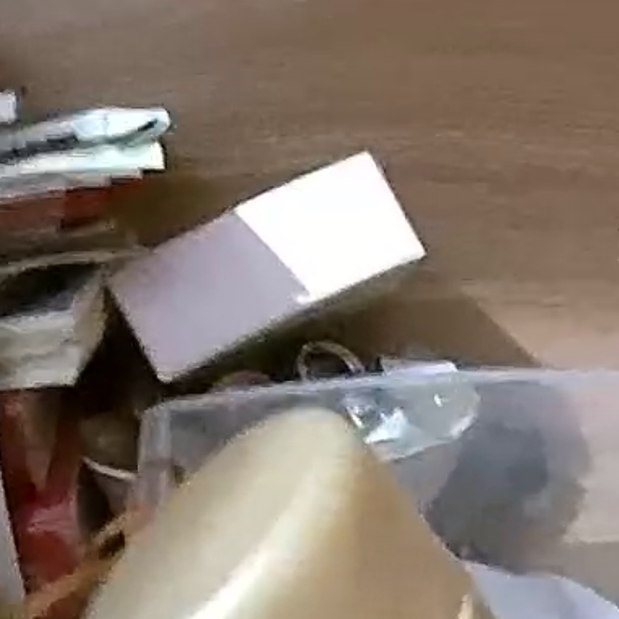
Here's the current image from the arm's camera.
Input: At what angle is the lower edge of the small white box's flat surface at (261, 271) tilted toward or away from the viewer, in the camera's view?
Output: 7 degrees toward
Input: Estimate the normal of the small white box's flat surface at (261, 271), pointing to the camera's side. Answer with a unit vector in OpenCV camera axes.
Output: x=0.02, y=-0.08, z=-1.00
